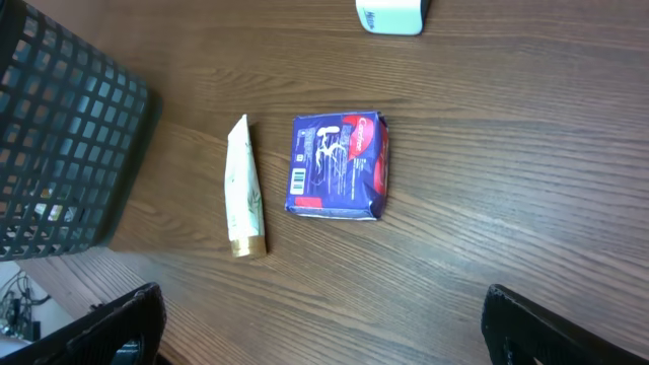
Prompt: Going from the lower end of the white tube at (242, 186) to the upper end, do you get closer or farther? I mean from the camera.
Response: farther

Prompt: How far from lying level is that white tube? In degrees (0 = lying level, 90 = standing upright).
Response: 2°

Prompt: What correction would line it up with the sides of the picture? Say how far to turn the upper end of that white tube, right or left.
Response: turn it 5° right

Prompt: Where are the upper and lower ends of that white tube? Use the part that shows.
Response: (235, 115) and (249, 258)

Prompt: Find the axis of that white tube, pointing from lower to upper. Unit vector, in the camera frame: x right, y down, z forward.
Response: (-0.18, -0.92, 0.34)

